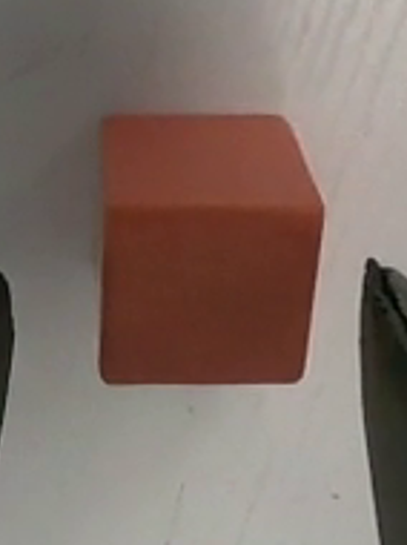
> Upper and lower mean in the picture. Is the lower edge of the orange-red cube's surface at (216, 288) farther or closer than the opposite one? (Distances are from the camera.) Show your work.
Normal (right, down, forward): x=0.02, y=0.48, z=-0.88
Result: Farther
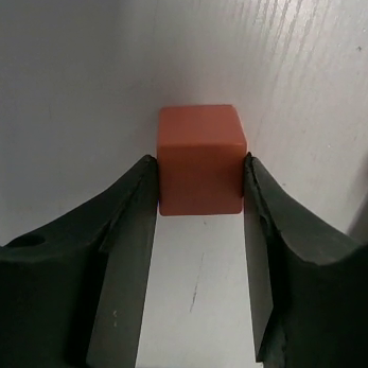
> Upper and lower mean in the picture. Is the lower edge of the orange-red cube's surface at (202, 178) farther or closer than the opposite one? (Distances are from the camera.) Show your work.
Normal (right, down, forward): x=0.05, y=0.60, z=-0.80
Result: Farther
